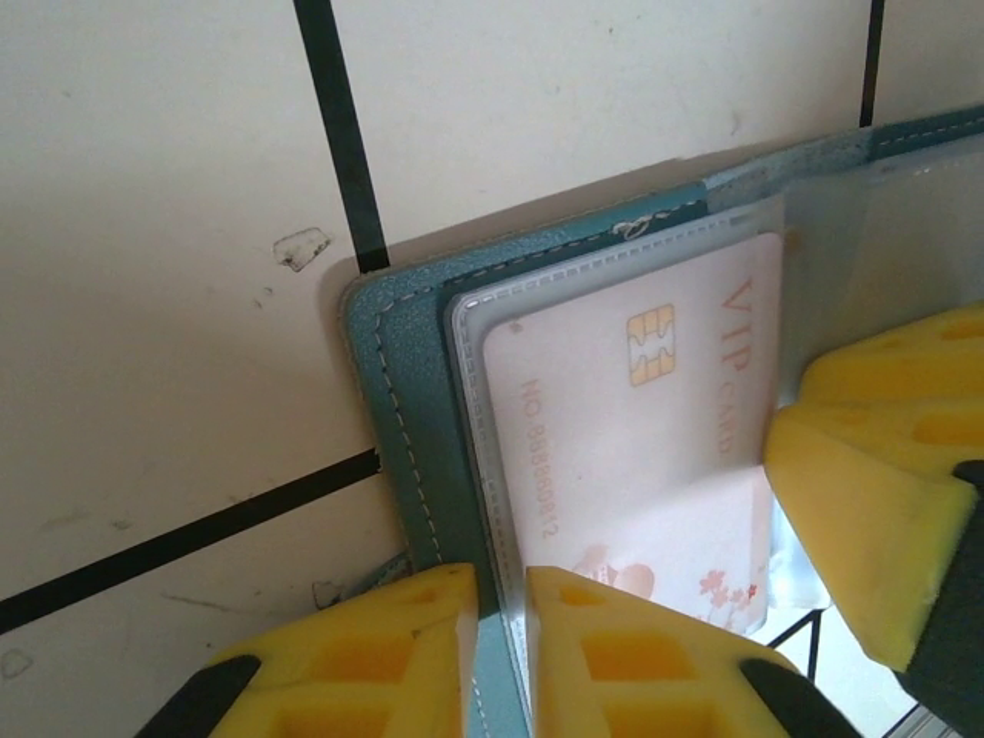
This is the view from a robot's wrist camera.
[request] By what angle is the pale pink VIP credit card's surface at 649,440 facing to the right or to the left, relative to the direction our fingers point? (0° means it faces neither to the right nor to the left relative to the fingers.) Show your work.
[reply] Normal (right, down, forward): (0.45, 0.28, -0.85)
Fingers: (0.00, -0.44, 0.90)
Result: To the right by 27°
